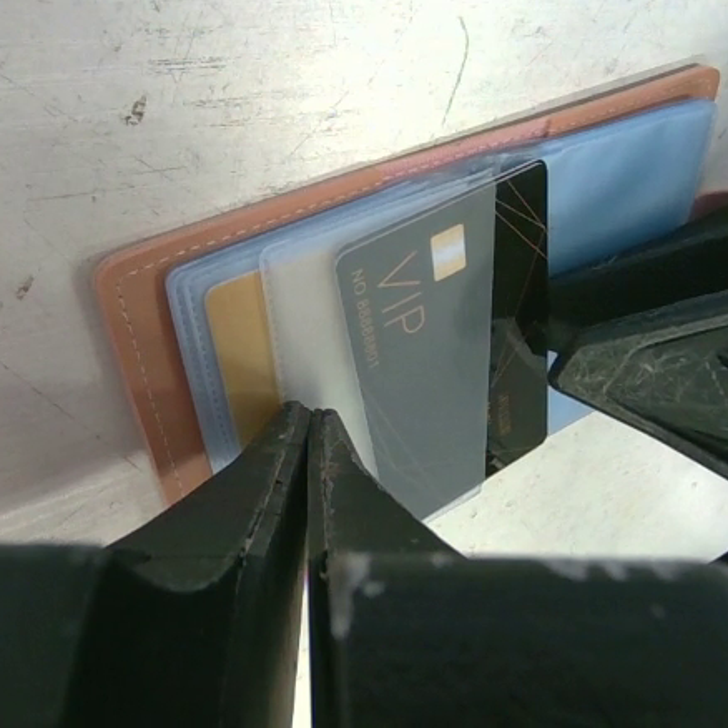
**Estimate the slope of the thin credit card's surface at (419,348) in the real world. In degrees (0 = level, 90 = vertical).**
2°

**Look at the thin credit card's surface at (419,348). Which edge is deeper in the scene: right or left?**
right

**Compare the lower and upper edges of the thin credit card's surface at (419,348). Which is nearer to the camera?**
upper

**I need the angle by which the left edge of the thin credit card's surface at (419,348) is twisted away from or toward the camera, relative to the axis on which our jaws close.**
toward by 32°

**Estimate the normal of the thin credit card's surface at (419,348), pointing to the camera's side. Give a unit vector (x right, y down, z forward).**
(0.54, 0.49, -0.68)

